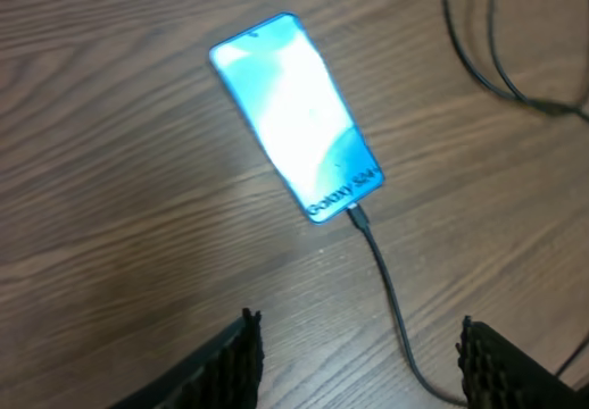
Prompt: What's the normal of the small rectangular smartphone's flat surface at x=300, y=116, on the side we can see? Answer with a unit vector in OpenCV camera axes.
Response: [0.12, 0.10, -0.99]

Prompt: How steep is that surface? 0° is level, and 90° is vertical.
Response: 2°.

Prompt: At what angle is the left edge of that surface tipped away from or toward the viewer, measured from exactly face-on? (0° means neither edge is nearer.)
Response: 8° toward.

